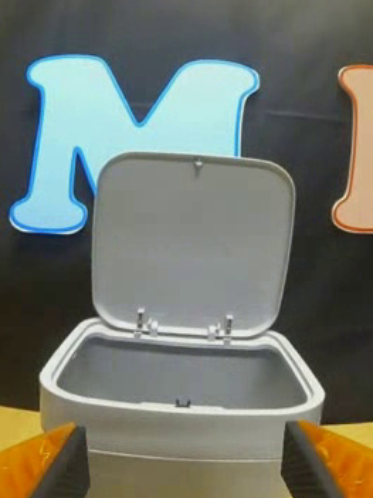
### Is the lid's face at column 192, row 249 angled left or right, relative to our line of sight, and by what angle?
1 deg right.

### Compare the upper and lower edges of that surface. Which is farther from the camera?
Lower.

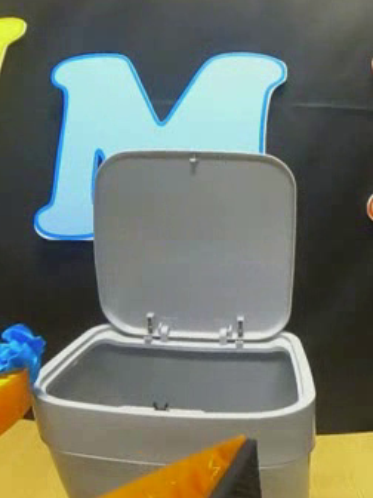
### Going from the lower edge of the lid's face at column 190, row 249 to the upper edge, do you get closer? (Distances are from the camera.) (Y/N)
Y

